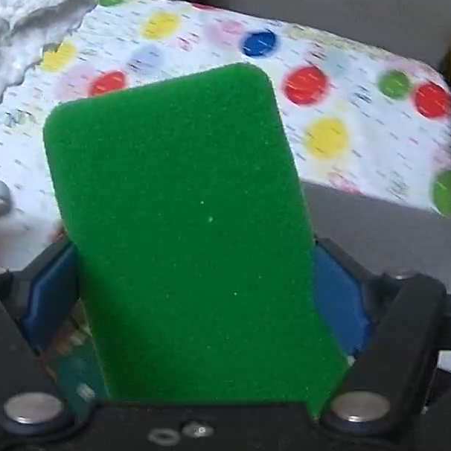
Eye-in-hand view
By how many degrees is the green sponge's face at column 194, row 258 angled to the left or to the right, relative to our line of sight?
1° to the right

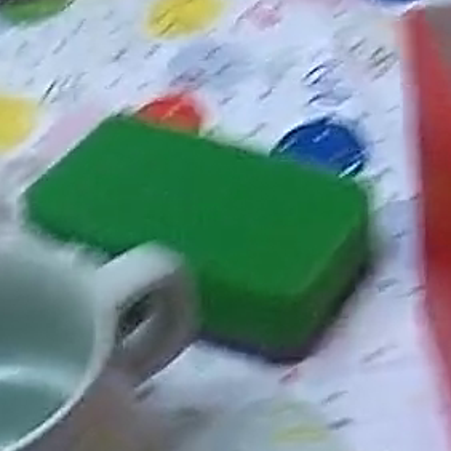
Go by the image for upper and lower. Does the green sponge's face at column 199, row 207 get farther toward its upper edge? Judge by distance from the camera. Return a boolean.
True

